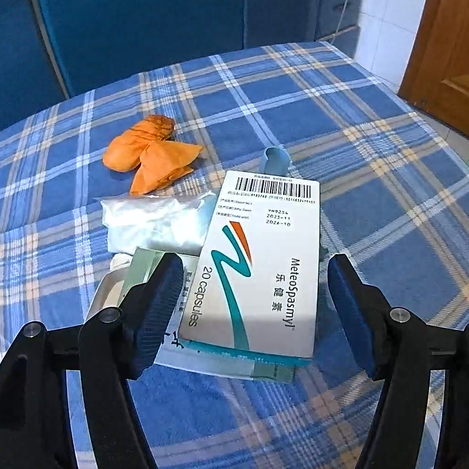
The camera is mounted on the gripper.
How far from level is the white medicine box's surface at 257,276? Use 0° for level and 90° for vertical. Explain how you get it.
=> Normal (right, down, forward): [-0.03, -0.52, -0.85]
Up: [-0.07, -0.47, -0.88]
Result: 4 degrees
